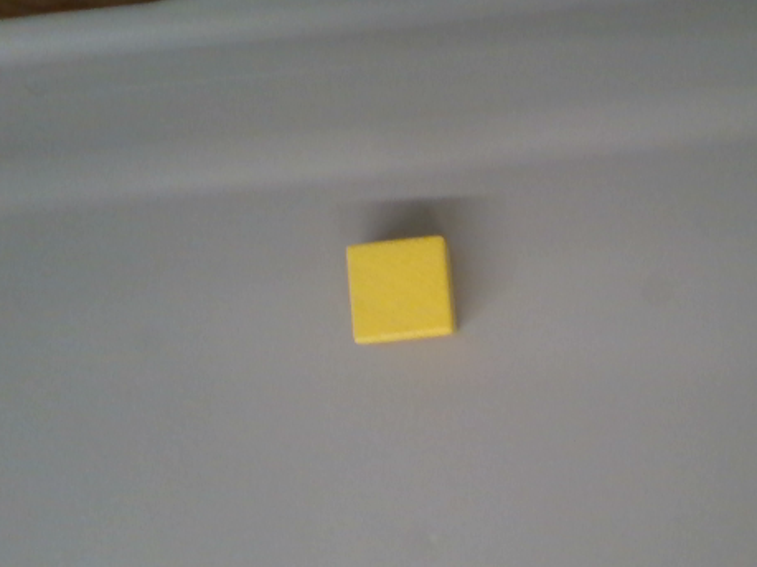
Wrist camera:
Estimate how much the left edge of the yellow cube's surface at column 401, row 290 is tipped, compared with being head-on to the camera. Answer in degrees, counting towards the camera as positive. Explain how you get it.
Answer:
Normal (right, down, forward): x=-0.12, y=-0.10, z=-0.99
Result: -5
